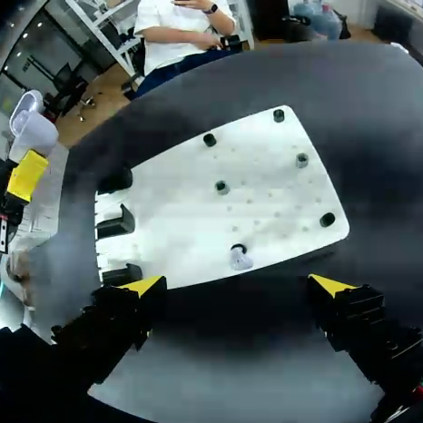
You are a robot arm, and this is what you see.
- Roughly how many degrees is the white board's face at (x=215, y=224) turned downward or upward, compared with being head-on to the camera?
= Upward by 11°
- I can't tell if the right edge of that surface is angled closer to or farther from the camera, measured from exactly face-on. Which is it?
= Closer to the camera
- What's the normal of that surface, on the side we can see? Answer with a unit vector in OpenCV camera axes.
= [-0.36, -0.24, -0.90]
